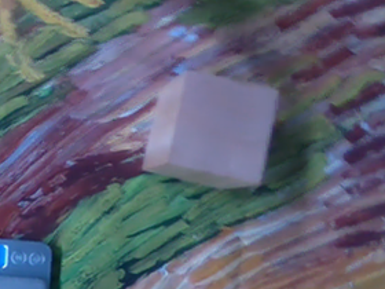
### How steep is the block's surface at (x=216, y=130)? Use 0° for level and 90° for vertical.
2 deg.

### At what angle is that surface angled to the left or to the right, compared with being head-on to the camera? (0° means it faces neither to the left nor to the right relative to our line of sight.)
18 deg right.

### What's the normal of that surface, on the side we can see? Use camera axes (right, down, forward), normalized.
[0.27, -0.11, -0.96]

